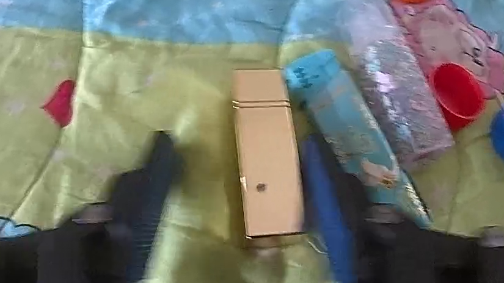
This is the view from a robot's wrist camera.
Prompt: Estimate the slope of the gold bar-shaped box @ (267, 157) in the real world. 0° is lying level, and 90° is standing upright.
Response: 3°.

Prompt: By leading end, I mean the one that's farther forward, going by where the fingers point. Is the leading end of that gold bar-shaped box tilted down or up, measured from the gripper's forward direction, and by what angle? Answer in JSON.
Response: {"direction": "up", "degrees": 37}

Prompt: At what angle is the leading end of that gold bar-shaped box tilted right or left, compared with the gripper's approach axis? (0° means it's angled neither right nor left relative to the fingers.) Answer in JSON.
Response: {"direction": "left", "degrees": 3}

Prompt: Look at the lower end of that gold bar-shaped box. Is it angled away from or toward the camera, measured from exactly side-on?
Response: Toward.

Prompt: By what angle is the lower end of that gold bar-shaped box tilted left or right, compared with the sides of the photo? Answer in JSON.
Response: {"direction": "right", "degrees": 5}

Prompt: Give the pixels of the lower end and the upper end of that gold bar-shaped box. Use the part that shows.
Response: (274, 245) and (259, 68)

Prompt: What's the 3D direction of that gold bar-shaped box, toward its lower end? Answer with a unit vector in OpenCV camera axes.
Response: [0.06, 0.92, -0.39]

